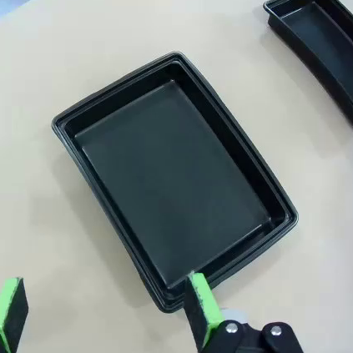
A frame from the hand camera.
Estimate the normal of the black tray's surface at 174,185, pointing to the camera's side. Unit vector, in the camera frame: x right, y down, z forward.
[0.11, -0.21, -0.97]
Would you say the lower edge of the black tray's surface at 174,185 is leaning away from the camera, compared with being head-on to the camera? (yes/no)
no
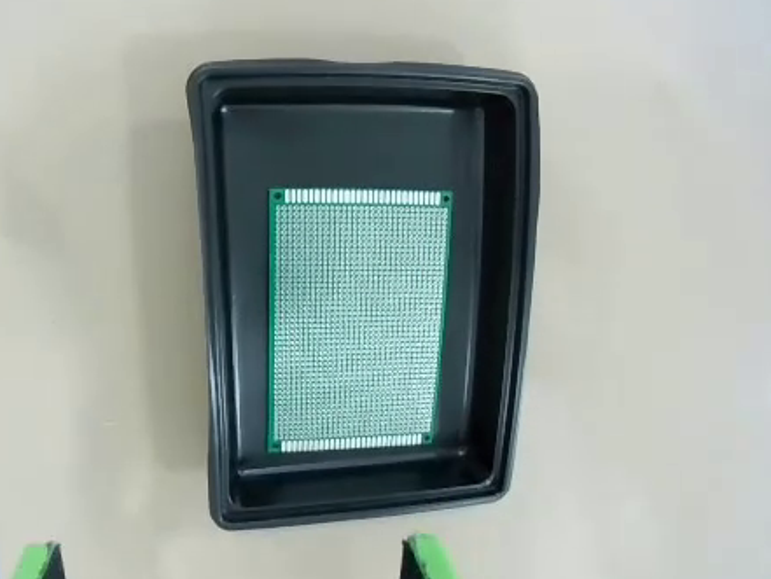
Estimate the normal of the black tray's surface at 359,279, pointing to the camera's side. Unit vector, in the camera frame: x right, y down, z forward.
[0.29, 0.23, -0.93]
